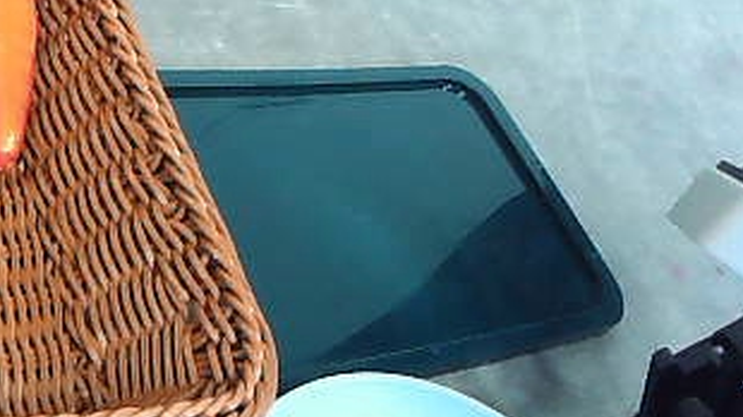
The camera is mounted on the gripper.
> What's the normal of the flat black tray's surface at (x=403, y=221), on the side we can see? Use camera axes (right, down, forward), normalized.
x=0.54, y=-0.60, z=-0.58
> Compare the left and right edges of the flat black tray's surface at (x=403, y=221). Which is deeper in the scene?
right
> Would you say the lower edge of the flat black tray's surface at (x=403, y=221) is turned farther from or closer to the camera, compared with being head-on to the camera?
closer
